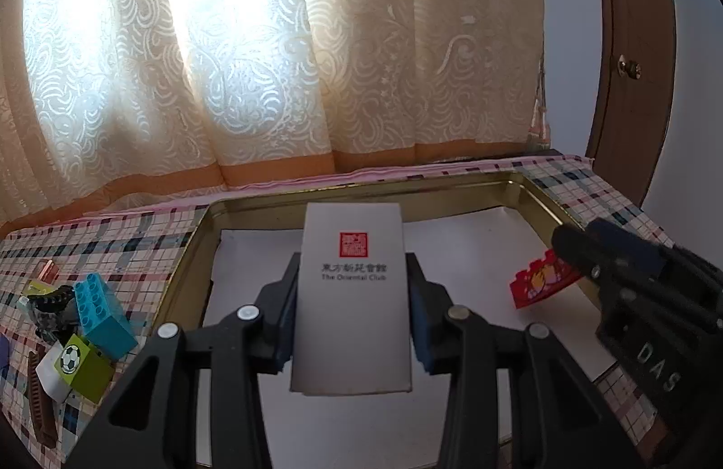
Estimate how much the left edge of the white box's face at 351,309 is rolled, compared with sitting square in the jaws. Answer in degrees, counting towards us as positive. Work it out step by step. Normal (right, down, forward): (0.03, -0.46, -0.89)
Line between the fingertips: (1.00, 0.00, 0.04)
Result: 0
